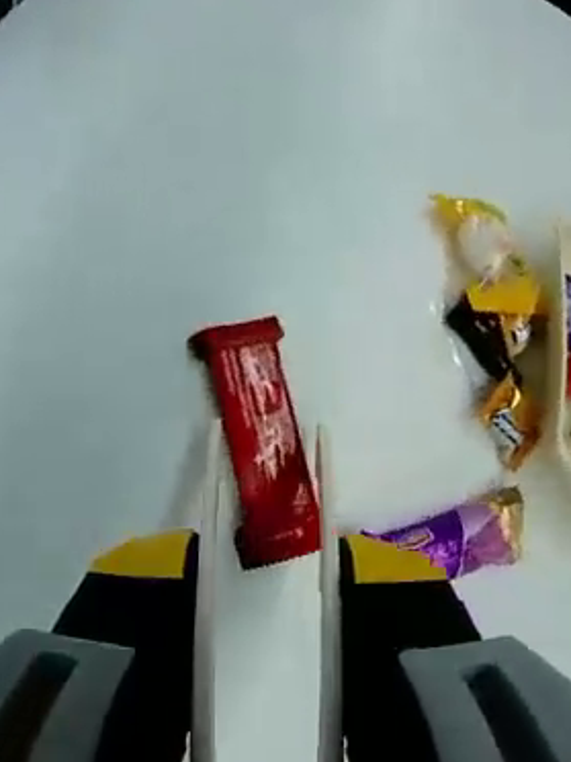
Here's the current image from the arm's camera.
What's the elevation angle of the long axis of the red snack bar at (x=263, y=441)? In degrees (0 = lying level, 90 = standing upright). 1 degree
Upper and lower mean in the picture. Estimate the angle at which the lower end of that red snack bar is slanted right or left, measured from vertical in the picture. 13 degrees right
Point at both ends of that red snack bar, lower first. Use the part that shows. (x=290, y=559) and (x=236, y=322)
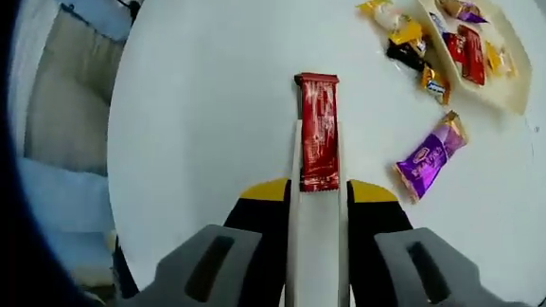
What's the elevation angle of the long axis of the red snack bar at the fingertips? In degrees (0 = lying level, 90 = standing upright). 3 degrees
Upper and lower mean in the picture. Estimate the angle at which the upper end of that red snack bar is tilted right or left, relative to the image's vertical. 2 degrees left
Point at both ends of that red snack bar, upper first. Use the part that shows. (x=317, y=72) and (x=322, y=190)
